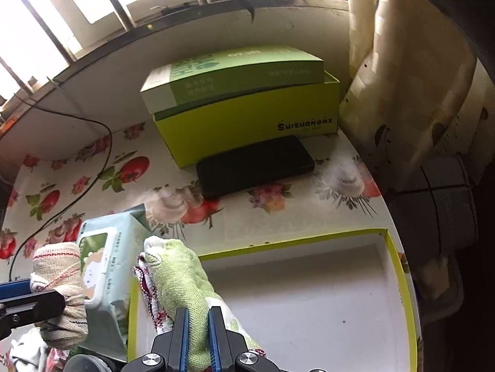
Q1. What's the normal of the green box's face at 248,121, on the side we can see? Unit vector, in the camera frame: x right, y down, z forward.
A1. x=0.22, y=0.72, z=-0.66

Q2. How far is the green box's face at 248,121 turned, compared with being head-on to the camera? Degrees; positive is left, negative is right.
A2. -17

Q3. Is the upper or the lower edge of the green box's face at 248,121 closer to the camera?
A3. The upper edge

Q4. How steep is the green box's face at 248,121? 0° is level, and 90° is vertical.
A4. 89 degrees

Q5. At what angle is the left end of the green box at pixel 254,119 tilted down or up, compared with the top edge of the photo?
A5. Down by 13 degrees

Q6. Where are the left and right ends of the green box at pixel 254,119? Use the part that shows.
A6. 164,146 and 345,105

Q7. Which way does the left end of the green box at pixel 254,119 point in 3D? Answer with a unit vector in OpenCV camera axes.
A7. x=-0.97, y=0.26, z=-0.04

